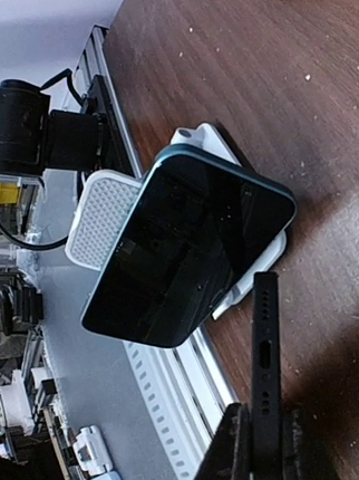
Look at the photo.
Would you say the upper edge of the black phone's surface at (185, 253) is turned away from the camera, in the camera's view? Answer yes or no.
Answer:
No
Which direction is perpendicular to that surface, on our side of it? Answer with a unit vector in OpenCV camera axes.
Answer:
(0.05, 0.72, -0.70)
